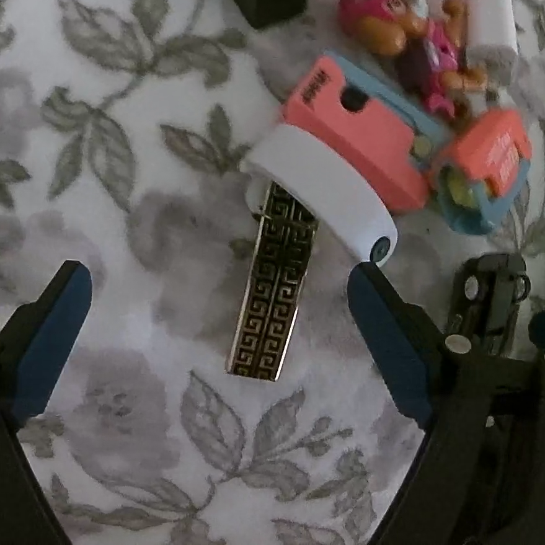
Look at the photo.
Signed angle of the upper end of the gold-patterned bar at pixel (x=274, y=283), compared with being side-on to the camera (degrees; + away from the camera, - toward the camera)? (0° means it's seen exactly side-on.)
-18
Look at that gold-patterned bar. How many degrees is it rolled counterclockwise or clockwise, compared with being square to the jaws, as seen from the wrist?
11 degrees clockwise
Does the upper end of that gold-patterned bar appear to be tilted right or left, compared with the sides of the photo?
Right
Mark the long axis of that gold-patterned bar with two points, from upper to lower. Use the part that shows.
(x=296, y=186) and (x=249, y=378)
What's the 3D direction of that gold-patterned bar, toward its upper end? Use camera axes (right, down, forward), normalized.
(0.22, -0.94, -0.26)
